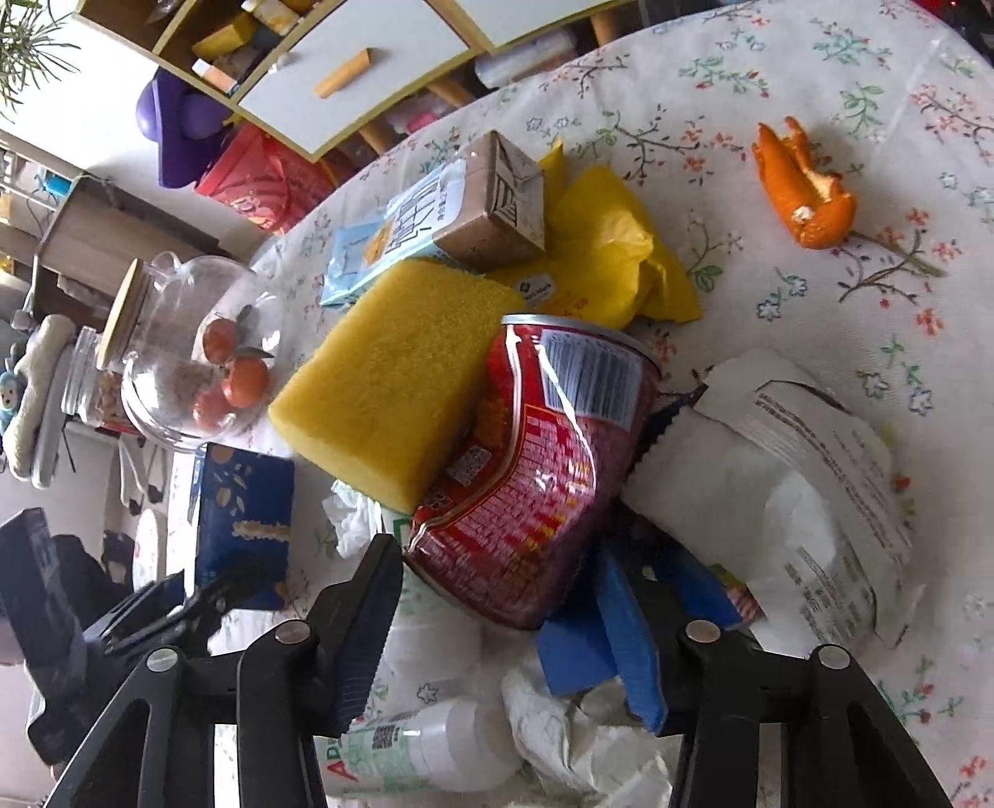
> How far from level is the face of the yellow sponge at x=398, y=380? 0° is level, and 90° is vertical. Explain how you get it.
Normal (right, down, forward): (0.02, -0.43, -0.90)
Up: (-0.52, -0.25, -0.81)
Result: 34°
